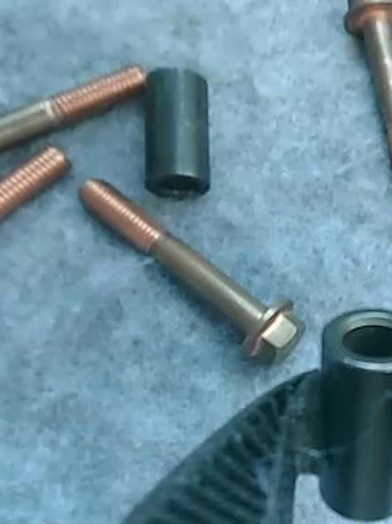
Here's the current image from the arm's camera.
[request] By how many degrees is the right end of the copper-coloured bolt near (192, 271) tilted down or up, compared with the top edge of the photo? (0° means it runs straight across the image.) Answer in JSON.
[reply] {"direction": "down", "degrees": 38}
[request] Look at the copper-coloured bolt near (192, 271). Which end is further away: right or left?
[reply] The left end.
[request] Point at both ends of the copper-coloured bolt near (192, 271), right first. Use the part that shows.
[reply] (292, 349) and (81, 185)
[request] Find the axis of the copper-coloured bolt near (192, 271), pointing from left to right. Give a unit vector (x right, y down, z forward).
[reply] [0.72, 0.59, -0.37]
